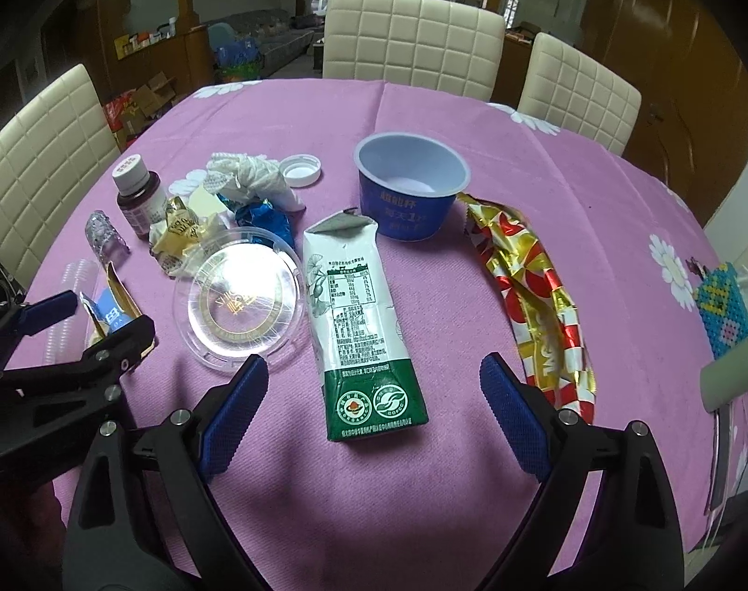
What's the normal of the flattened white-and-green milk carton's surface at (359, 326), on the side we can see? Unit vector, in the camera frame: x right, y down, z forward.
x=0.04, y=-0.48, z=-0.88
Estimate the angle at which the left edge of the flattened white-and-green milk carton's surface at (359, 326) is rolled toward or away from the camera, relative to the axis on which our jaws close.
Toward the camera by 2 degrees.
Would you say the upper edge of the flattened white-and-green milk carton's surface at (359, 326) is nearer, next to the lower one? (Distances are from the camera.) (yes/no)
No.
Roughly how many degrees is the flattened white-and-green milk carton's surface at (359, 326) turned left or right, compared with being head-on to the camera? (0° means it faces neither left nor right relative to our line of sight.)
0 degrees.
